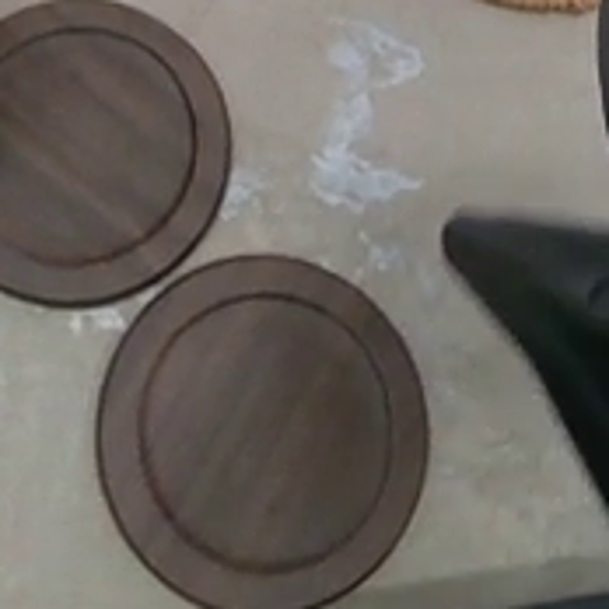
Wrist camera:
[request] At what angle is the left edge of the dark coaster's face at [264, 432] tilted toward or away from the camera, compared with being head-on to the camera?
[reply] 5 degrees toward
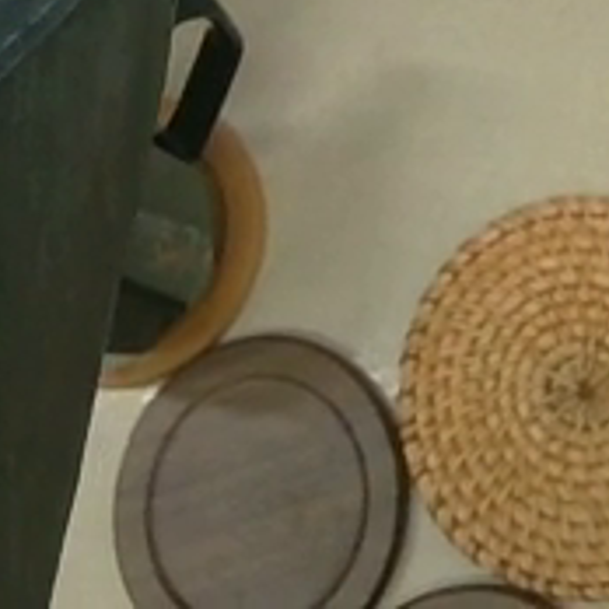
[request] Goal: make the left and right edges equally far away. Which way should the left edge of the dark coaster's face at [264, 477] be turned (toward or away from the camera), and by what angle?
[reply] Turn it 22 degrees toward the camera
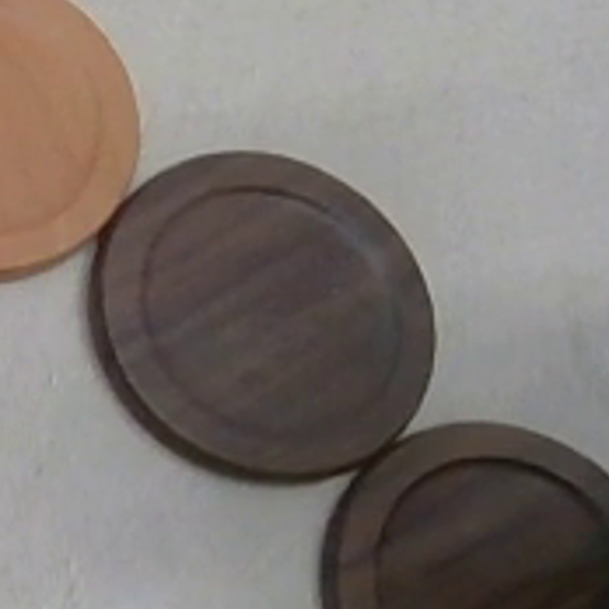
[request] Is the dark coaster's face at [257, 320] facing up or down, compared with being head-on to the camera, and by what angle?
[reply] 25 degrees up
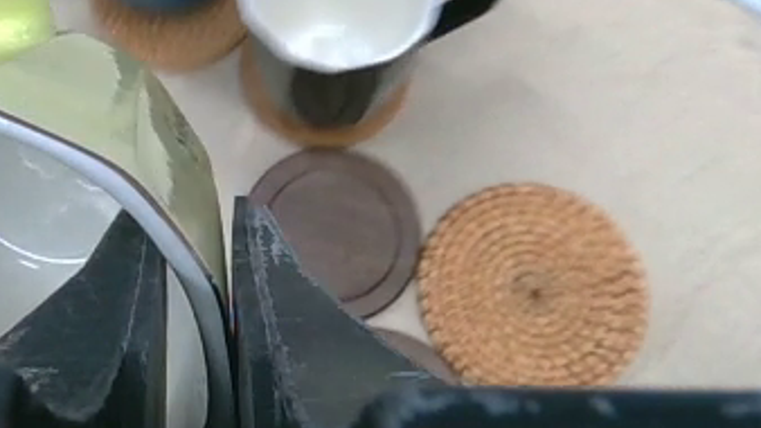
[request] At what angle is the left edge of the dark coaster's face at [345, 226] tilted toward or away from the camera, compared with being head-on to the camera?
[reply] 3 degrees toward
